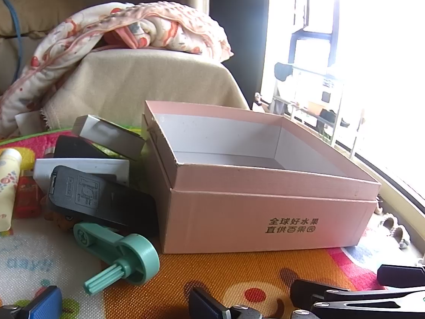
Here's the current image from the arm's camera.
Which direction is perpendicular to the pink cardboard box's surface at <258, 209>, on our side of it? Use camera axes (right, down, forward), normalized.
[0.29, 0.31, -0.90]

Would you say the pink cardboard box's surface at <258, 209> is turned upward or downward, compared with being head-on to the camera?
down

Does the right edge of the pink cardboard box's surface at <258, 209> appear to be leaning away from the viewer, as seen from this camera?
yep

